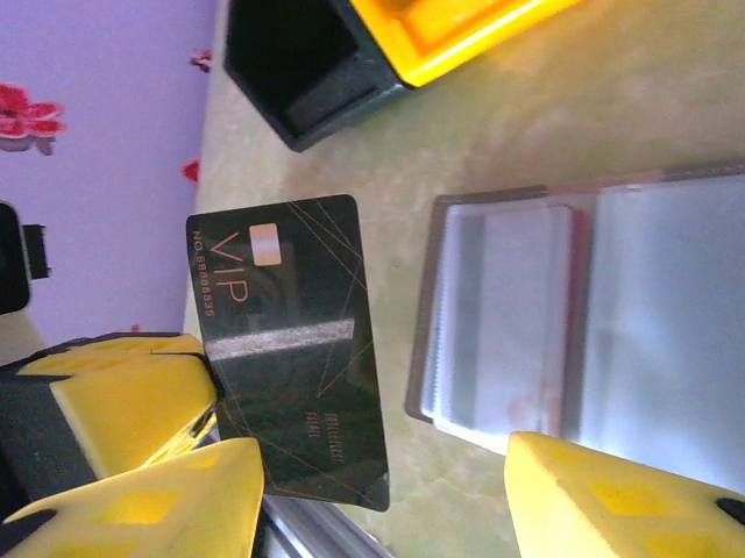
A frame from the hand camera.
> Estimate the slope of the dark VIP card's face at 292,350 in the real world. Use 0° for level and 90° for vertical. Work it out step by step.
Normal (right, down, forward): x=-0.27, y=0.15, z=-0.95
Up: x=-0.82, y=-0.08, z=-0.57
Result: 41 degrees
